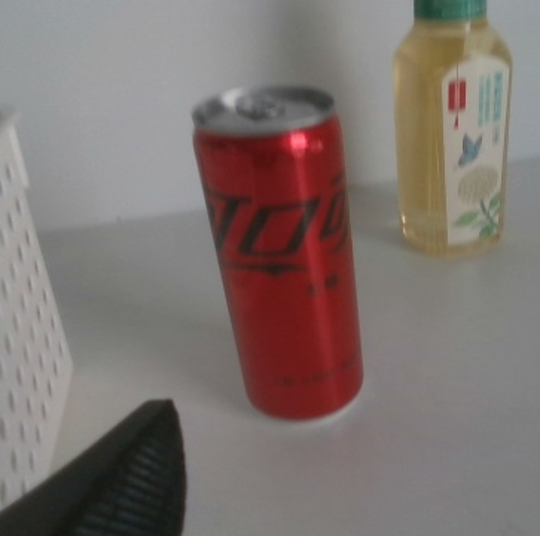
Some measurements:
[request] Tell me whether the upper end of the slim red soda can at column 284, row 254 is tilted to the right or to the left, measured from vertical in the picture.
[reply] Left
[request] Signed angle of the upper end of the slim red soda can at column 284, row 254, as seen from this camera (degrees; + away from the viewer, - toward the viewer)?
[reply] -36
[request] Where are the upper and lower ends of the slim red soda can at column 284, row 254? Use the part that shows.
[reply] column 260, row 87 and column 307, row 418
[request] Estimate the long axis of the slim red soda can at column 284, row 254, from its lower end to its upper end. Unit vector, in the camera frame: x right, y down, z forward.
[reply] x=-0.13, y=-0.81, z=-0.57
